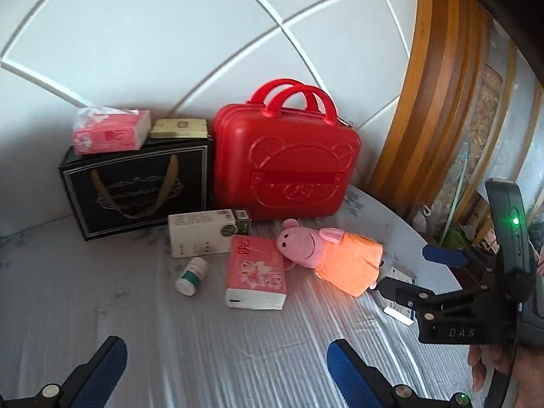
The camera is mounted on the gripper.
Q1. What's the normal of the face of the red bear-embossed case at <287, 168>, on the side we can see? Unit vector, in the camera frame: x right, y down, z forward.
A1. x=0.38, y=0.54, z=-0.75

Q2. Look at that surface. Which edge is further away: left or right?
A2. right

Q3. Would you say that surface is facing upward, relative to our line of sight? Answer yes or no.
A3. no

